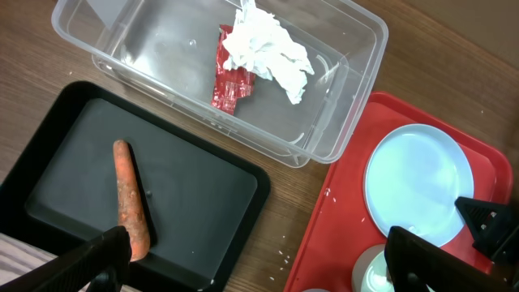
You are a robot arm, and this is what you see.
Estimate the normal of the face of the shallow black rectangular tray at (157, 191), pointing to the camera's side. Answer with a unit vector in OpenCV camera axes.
[0.16, -0.08, -0.98]
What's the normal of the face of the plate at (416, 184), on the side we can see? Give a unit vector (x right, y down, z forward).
[0.15, -0.08, -0.99]
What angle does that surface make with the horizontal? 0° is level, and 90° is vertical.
1°.
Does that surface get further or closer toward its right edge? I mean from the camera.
Further.
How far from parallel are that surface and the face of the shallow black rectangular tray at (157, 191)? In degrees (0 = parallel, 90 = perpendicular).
1°.
